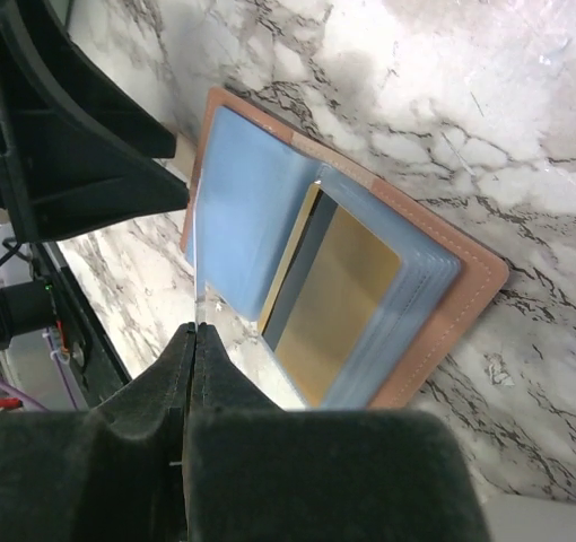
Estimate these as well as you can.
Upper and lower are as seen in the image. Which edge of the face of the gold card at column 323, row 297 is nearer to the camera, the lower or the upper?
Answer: The upper edge
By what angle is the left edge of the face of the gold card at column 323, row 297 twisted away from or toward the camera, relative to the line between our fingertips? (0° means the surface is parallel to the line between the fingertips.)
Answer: Away from the camera by 58°
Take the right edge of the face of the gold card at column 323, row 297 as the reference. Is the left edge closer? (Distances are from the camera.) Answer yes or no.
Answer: No
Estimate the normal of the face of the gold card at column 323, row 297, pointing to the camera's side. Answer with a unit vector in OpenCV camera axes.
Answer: [-0.76, 0.13, -0.63]
